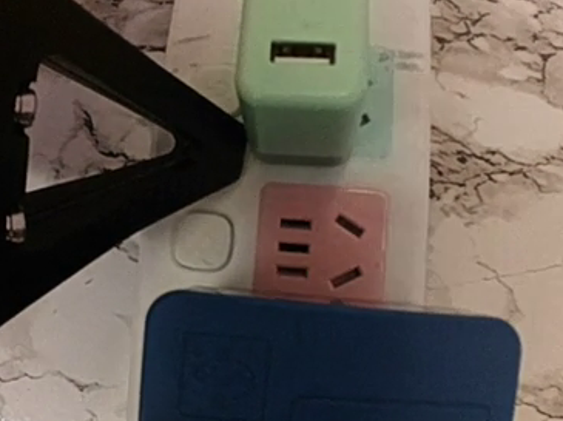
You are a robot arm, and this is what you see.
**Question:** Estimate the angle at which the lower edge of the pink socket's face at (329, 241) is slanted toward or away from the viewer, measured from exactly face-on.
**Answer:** 7 degrees toward

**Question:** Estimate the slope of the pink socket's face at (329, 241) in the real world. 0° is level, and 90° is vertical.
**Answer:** 1 degree

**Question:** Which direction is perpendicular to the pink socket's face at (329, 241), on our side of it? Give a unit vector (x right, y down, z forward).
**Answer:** x=-0.03, y=-0.18, z=-0.98

